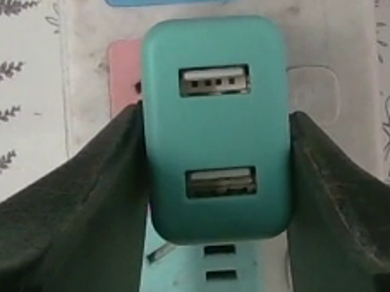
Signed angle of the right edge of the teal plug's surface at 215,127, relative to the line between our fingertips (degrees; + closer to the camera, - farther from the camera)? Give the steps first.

Normal (right, down, forward): x=-0.01, y=0.11, z=-0.99
Line between the fingertips: x=1.00, y=0.01, z=-0.04
Result: -2

